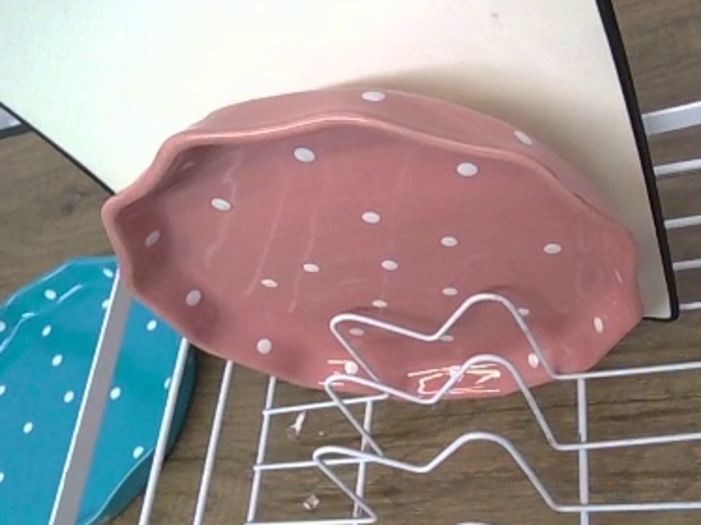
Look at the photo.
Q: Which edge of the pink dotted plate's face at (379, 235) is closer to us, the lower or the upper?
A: the upper edge
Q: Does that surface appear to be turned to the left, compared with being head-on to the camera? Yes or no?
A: yes
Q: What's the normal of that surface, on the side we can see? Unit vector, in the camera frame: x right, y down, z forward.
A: (-0.14, 0.82, -0.55)
